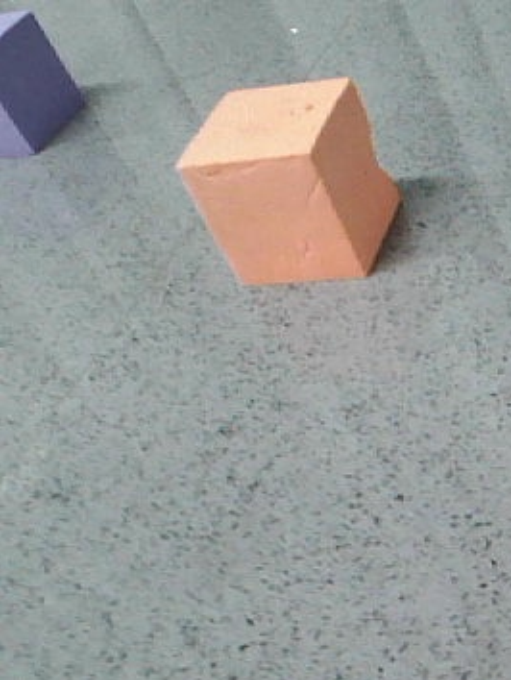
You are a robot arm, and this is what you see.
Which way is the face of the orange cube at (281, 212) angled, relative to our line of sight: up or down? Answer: down
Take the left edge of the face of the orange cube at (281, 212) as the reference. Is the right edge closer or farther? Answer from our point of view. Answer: closer
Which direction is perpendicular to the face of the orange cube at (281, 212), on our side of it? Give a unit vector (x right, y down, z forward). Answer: [-0.34, 0.68, -0.65]
